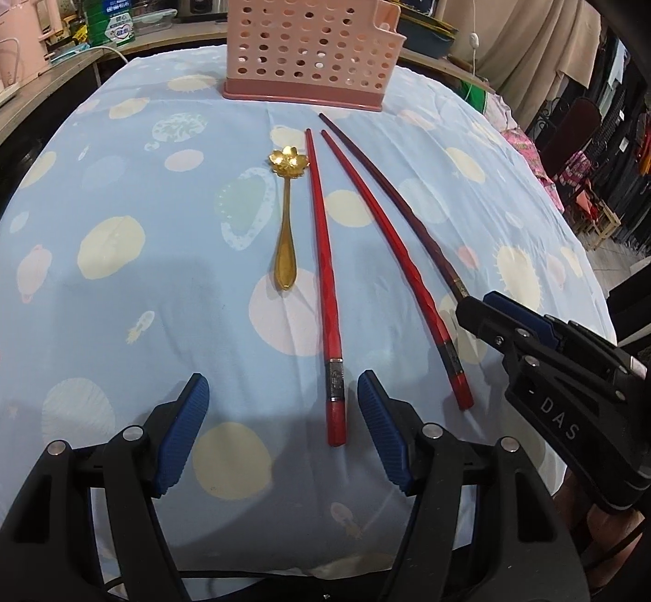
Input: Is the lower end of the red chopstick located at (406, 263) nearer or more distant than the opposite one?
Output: Nearer.
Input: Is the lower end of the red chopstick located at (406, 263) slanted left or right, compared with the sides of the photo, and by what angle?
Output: 28 deg right.
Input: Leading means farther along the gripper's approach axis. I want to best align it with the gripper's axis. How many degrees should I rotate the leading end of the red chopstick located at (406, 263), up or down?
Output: Turn it 49 deg down.
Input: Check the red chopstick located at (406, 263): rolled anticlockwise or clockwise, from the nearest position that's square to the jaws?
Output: Anticlockwise.
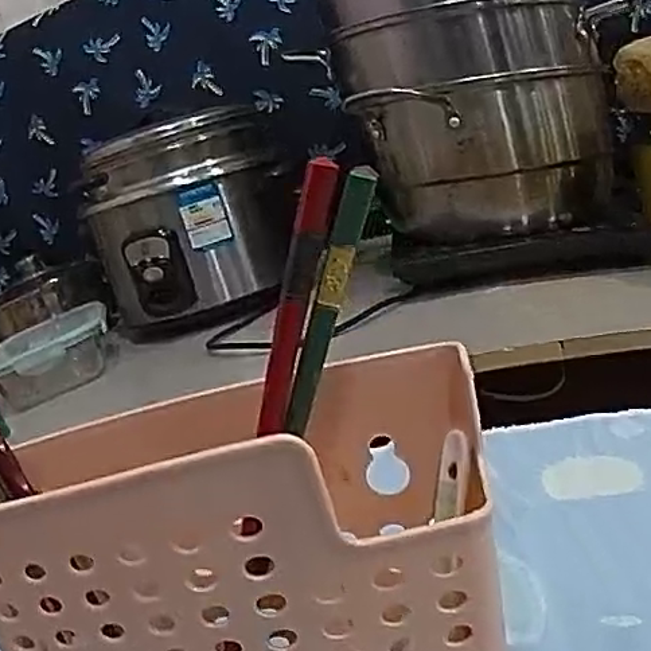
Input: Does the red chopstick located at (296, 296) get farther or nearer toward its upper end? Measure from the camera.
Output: Nearer.
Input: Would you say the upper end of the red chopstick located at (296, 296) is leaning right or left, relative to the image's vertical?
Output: Right.
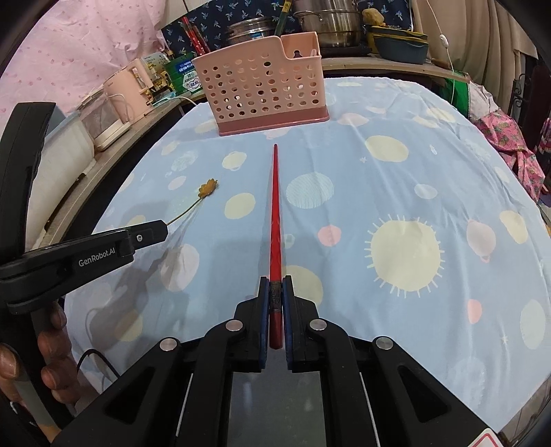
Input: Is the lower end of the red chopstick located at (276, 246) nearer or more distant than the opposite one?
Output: Nearer.
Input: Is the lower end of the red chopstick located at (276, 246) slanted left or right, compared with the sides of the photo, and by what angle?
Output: 0 deg.
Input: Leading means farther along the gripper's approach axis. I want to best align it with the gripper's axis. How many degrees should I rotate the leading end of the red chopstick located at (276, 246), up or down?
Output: Turn it 29 deg down.
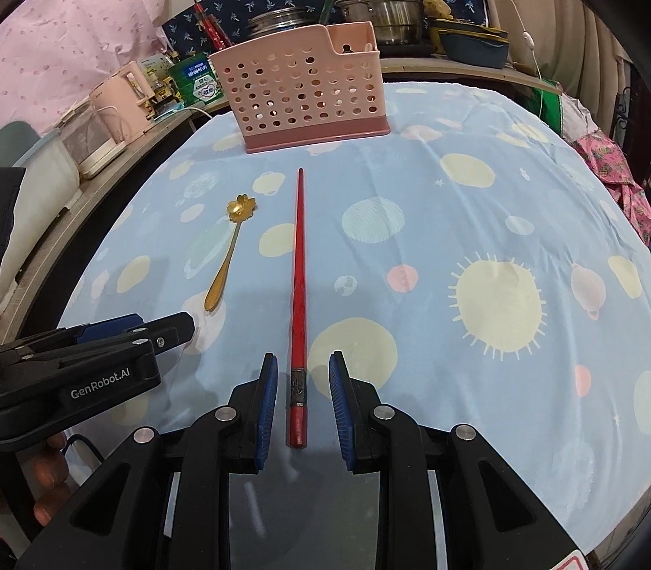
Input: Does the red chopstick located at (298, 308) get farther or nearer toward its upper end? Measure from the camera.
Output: Farther.
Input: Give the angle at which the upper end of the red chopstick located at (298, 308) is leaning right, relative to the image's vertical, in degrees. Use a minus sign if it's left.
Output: 1
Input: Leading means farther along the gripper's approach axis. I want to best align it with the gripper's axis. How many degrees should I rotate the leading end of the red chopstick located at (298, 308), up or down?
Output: Turn it 39 deg down.
